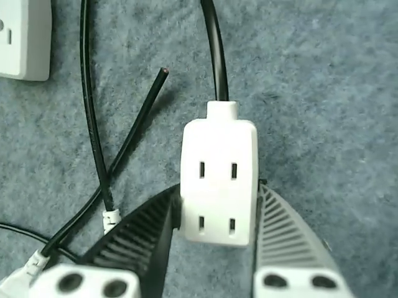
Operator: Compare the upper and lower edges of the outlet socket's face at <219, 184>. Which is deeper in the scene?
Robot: lower
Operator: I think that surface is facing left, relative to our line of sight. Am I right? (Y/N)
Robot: Y
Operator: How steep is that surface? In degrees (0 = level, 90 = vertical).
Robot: 3°
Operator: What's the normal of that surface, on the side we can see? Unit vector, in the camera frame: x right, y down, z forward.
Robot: (-0.23, 0.10, -0.97)
